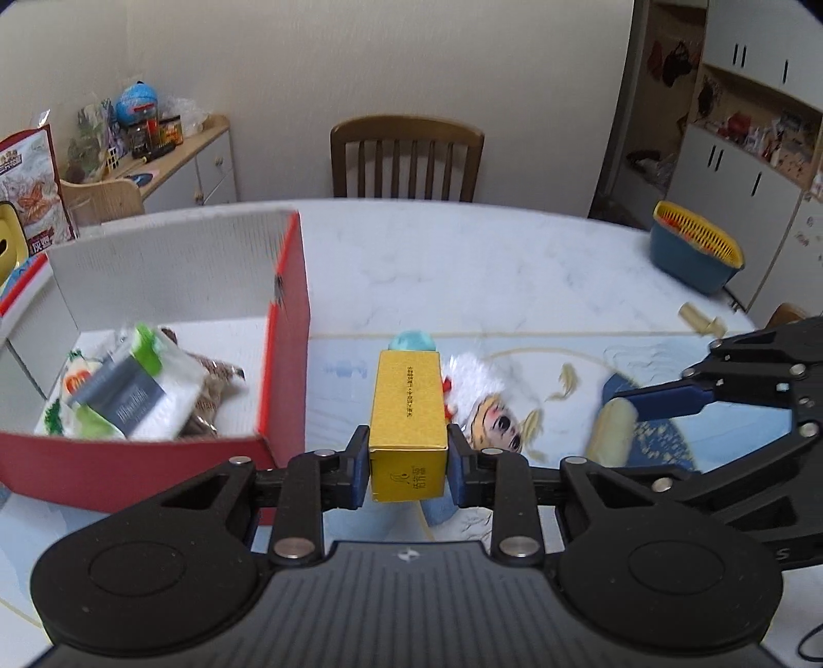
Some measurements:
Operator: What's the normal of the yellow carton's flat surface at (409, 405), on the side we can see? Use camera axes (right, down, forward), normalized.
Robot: [0.03, -0.88, -0.48]
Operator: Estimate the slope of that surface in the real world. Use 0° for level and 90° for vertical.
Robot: 14°.
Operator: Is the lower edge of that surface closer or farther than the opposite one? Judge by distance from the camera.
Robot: Closer.
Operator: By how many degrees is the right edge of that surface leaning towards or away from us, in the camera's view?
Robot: 3° away from us.
